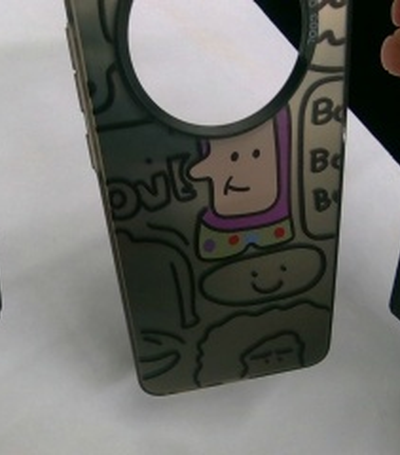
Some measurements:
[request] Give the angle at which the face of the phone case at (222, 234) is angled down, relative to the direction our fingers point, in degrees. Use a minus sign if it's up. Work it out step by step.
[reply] Normal (right, down, forward): [0.23, 0.40, -0.89]
Fingers: [-0.11, -0.30, 0.95]
Result: 6
